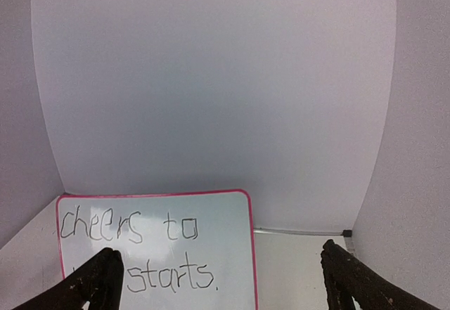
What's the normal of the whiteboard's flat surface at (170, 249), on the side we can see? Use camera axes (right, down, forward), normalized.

x=0.13, y=-0.17, z=-0.98

